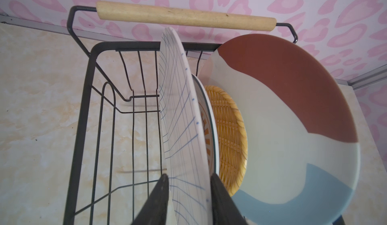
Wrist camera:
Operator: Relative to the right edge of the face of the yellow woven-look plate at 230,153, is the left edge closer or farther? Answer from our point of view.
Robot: farther
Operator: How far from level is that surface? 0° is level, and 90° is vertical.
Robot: 77 deg
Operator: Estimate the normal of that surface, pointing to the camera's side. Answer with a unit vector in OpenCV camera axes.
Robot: x=-0.90, y=-0.09, z=-0.42
